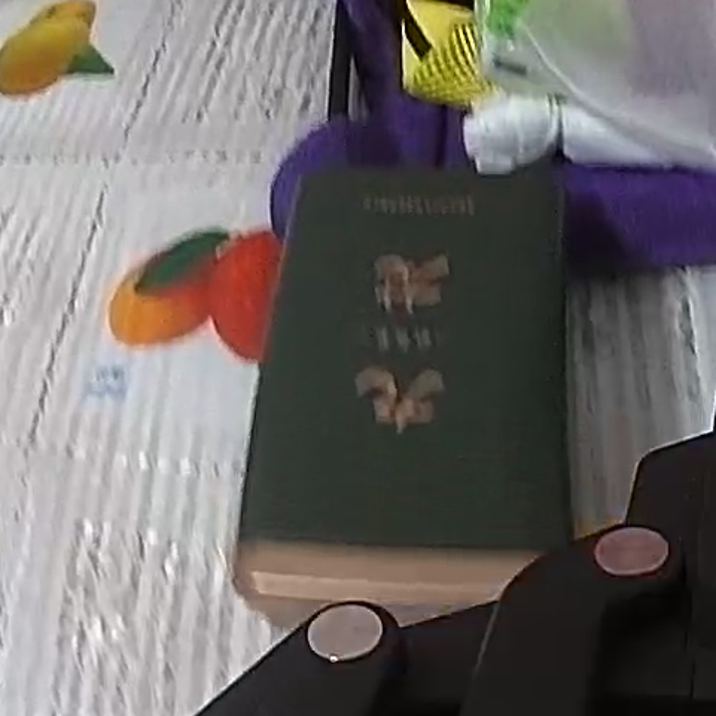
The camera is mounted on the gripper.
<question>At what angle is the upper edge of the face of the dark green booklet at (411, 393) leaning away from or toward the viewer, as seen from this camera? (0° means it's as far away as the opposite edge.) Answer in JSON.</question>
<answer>{"direction": "away", "degrees": 28}</answer>
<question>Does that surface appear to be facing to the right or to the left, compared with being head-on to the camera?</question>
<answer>Left.</answer>
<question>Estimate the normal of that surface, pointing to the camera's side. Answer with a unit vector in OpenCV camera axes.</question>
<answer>x=-0.21, y=-0.49, z=-0.84</answer>
